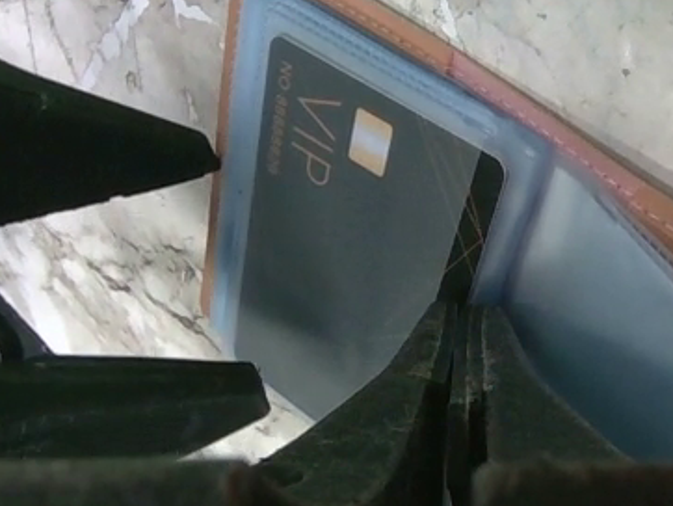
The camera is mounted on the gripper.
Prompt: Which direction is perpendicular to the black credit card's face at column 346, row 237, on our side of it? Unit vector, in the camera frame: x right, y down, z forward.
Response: [-0.76, 0.26, -0.60]

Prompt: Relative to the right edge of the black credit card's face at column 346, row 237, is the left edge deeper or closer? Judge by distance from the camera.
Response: Deeper.

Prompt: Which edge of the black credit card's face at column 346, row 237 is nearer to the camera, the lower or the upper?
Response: Upper.

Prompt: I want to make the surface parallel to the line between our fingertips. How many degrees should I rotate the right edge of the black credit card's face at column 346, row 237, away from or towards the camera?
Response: Turn it 39 degrees away from the camera.

